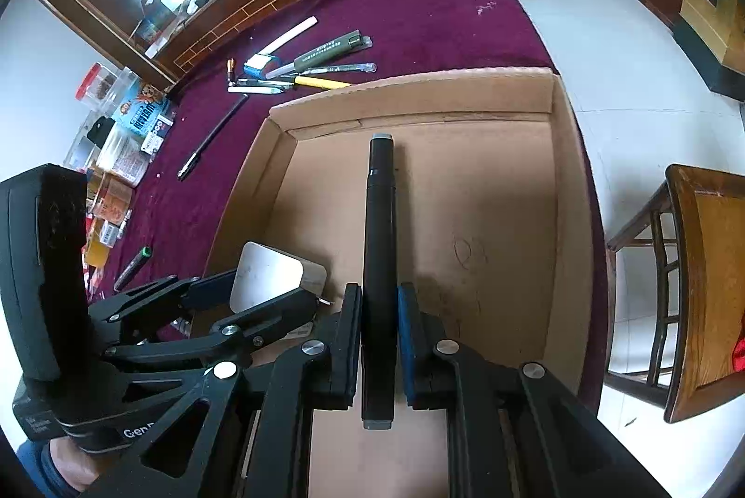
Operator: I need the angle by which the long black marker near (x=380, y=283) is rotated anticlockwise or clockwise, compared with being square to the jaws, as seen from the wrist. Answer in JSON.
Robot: {"direction": "clockwise", "degrees": 1}
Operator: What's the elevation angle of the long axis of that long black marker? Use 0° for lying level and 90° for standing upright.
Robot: 1°
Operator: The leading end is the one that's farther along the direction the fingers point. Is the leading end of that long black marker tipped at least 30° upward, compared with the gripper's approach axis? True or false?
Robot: true
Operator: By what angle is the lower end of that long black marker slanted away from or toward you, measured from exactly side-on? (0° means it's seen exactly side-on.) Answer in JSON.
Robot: {"direction": "toward", "degrees": 16}
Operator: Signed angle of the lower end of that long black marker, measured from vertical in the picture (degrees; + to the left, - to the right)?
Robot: 0
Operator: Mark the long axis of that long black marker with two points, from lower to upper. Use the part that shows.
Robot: (x=378, y=429) and (x=380, y=134)
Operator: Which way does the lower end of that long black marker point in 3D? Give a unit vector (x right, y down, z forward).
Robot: [-0.01, 0.95, -0.32]
